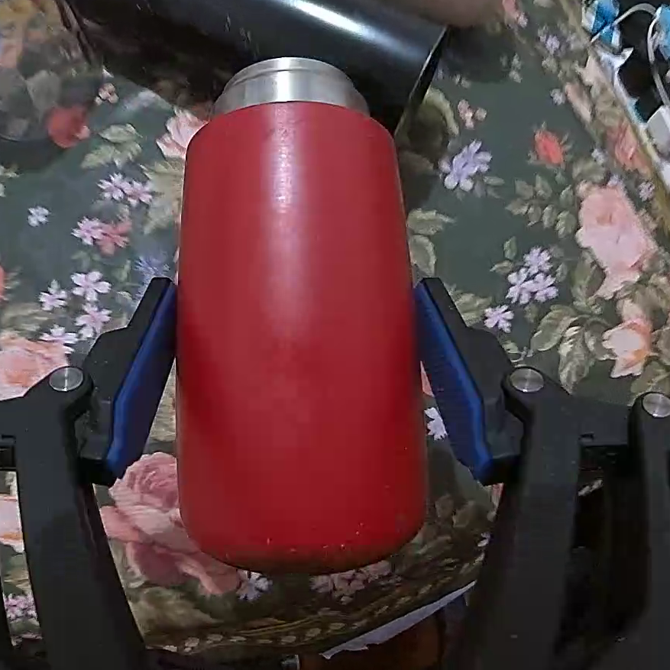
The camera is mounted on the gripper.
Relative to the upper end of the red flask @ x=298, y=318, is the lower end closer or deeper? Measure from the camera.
Closer.
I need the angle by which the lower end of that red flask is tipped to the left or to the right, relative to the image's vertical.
Right by 4°.
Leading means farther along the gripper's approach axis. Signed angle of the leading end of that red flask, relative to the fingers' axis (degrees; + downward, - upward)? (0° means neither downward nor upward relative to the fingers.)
-46
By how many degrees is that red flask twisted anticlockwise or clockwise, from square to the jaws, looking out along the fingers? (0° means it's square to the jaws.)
Anticlockwise by 5°.
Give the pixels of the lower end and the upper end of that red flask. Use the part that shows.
x=317, y=572 and x=280, y=59
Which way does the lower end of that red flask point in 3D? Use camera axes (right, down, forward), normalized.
[0.09, 0.99, -0.14]
